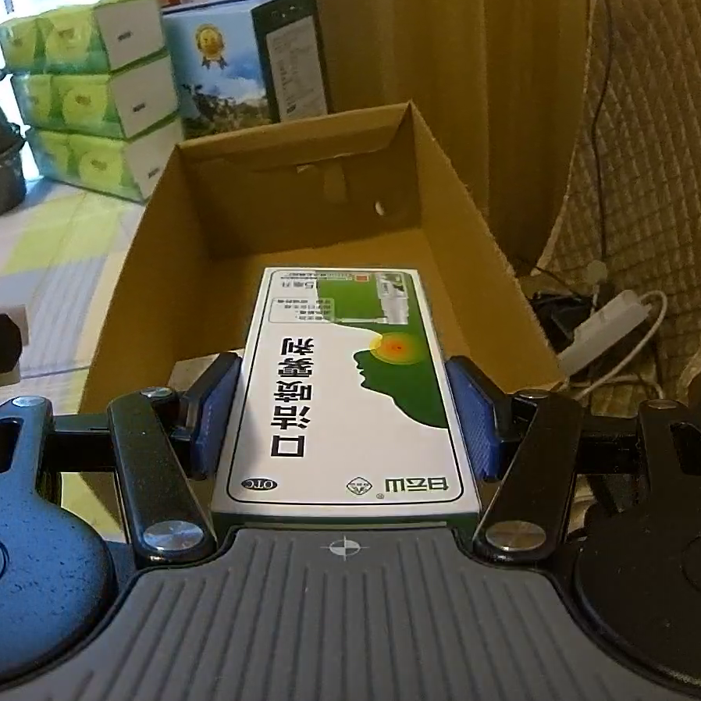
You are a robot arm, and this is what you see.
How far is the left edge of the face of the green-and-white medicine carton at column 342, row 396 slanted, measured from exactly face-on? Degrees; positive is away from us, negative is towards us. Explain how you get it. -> Normal (right, down, forward): (0.01, -0.75, -0.66)
Result: 0
